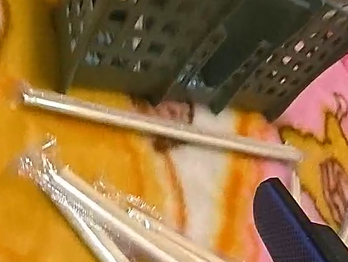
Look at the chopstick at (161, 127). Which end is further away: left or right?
the right end

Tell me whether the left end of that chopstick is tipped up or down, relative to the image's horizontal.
up

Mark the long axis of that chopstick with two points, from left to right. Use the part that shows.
(20, 95) and (301, 157)

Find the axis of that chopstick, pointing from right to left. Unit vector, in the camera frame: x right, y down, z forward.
x=-0.84, y=-0.19, z=-0.52

